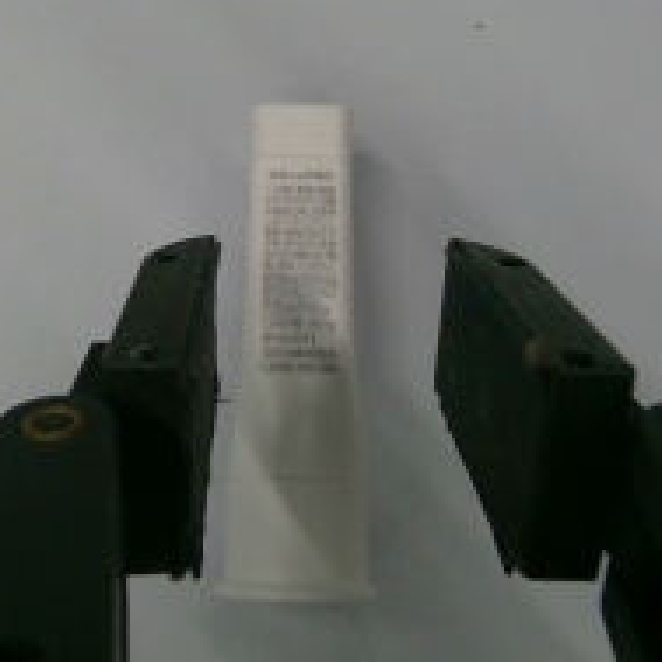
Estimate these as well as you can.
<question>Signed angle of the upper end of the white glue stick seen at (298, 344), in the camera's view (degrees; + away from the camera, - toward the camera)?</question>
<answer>14</answer>
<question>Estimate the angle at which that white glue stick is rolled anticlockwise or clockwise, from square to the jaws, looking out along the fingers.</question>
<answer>Clockwise by 3°</answer>
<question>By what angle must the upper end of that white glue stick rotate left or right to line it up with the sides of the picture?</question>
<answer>Turn it left by 2°</answer>
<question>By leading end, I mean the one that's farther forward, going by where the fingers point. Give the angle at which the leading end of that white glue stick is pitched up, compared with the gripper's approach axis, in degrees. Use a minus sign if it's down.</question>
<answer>52</answer>
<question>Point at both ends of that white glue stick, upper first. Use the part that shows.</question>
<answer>(305, 106) and (291, 601)</answer>
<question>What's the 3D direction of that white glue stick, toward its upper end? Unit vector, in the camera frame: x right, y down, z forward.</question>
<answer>(0.02, -0.97, 0.24)</answer>
